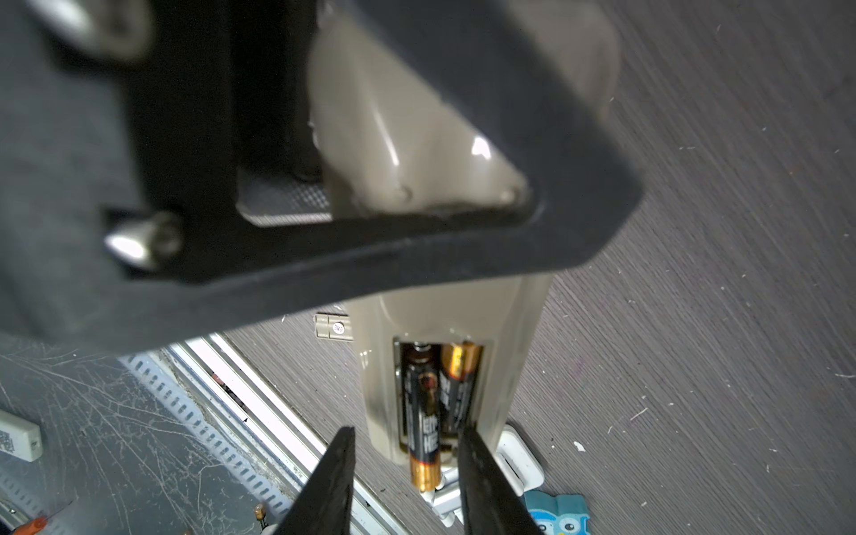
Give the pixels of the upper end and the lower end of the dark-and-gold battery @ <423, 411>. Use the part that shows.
<423, 343> and <423, 491>
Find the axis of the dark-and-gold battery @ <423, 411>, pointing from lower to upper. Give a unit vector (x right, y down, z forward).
(0.00, -0.93, -0.38)
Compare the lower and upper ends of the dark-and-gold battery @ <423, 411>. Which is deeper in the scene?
the lower end
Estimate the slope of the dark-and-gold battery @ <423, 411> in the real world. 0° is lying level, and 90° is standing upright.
6°
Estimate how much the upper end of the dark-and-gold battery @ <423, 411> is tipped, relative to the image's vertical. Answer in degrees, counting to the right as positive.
0
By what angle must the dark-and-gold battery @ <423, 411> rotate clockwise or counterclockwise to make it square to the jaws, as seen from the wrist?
turn it 1° clockwise
